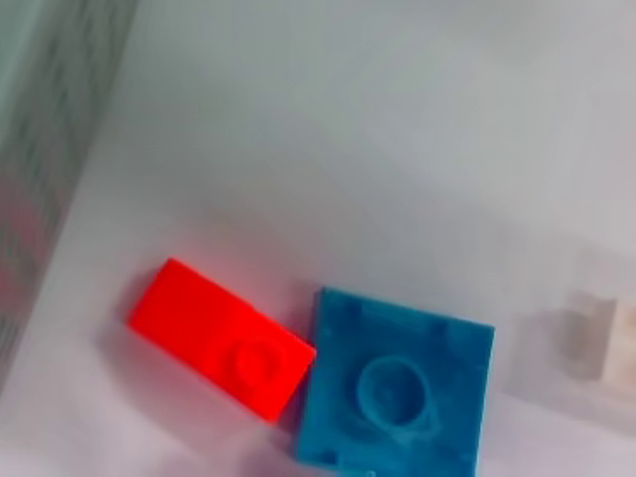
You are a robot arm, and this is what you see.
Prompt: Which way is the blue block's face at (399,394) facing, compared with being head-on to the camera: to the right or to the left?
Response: right

